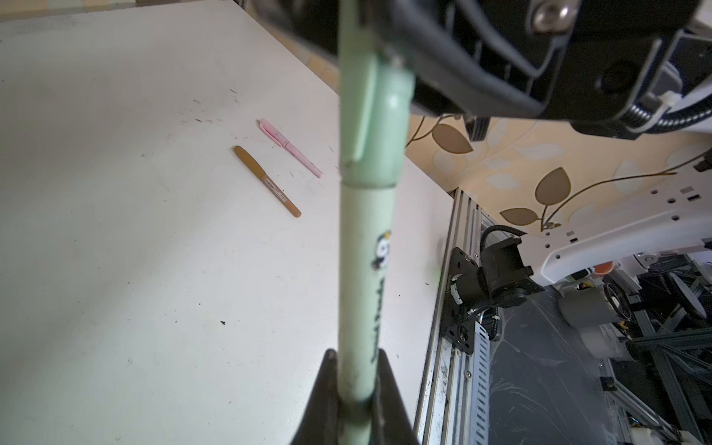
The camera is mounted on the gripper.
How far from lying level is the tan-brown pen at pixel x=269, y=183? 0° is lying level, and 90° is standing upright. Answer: 2°
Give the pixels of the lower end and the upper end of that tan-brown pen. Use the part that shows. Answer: x=299, y=216 and x=235, y=146
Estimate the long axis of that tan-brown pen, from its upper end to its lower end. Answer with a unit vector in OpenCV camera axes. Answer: x=0.70, y=0.72, z=0.04
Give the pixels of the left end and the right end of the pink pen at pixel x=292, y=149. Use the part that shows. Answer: x=259, y=121 and x=321, y=175
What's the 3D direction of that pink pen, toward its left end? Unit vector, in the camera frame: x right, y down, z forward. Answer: x=-0.78, y=-0.62, z=-0.12
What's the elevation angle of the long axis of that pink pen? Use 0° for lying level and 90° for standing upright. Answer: 0°
